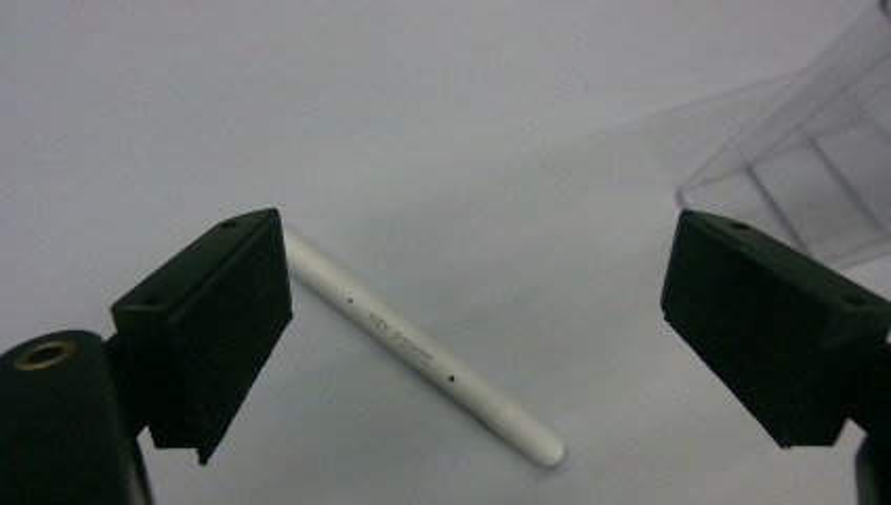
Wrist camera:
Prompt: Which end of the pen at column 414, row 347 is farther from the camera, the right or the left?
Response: The left end.

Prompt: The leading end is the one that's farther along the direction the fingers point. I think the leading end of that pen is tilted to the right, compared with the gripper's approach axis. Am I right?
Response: No.

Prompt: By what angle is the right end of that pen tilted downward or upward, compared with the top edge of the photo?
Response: 38 degrees downward.

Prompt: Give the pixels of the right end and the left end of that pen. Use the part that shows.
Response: column 560, row 460 and column 276, row 239

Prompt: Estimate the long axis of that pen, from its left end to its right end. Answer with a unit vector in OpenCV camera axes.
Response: (0.80, 0.57, -0.20)

